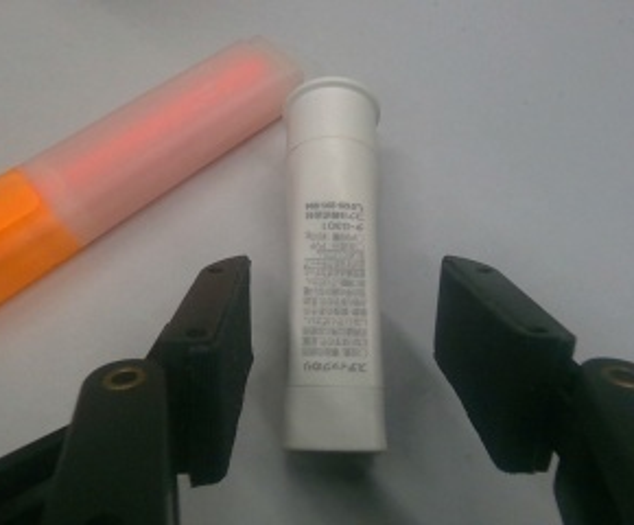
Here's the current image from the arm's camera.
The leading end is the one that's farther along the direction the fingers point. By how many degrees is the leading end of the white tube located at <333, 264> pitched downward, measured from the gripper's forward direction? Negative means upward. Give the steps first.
Ends: upper <329, 77>; lower <337, 451>
Axis, lower to upper (right, down, forward): (-0.01, -0.92, 0.39)
Fingers: (-0.05, -0.29, 0.95)
Result: -50
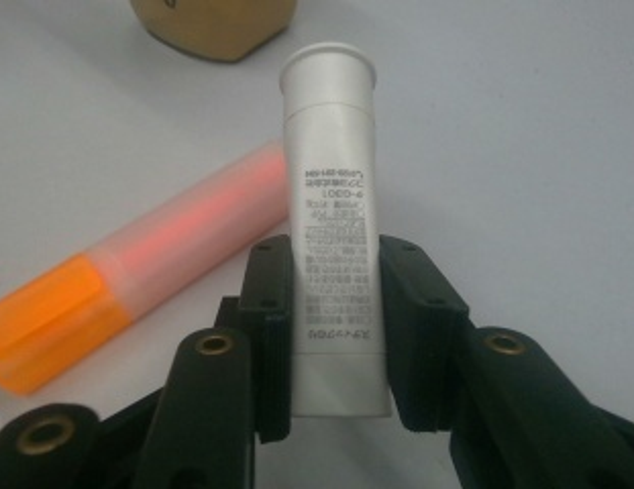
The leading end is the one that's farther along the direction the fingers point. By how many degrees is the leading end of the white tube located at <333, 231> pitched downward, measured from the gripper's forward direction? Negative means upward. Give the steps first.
Ends: upper <325, 43>; lower <341, 416>
Axis, lower to upper (right, down, forward): (-0.03, -0.96, 0.26)
Fingers: (-0.07, -0.29, 0.95)
Result: -58
